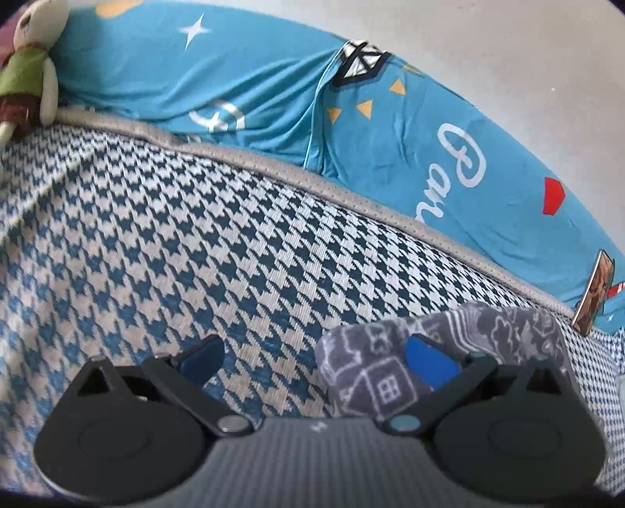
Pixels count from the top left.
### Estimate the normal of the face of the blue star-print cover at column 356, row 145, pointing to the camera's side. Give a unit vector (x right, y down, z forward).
x=-0.04, y=0.40, z=-0.92

